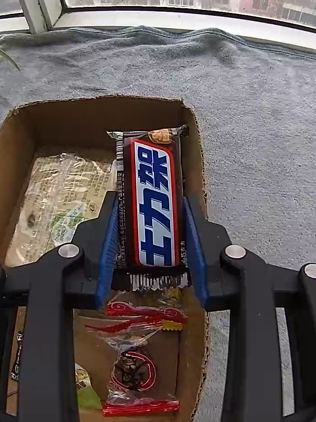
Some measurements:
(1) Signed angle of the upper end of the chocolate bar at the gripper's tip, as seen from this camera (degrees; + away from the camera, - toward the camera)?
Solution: 2
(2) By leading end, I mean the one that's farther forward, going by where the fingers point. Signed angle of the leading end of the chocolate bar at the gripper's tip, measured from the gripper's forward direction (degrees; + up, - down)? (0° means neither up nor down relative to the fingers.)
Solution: 57
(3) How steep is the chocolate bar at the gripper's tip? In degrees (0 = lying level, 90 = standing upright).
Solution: 18°.
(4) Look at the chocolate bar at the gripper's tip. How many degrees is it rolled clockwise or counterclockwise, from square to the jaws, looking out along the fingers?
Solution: Counterclockwise by 3°.
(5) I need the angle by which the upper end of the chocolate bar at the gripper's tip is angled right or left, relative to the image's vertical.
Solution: Left by 2°.
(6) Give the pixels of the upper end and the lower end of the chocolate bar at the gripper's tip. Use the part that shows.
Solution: column 146, row 127 and column 153, row 289
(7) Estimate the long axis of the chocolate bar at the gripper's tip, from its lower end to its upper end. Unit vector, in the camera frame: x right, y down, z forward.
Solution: [-0.05, -1.00, 0.02]
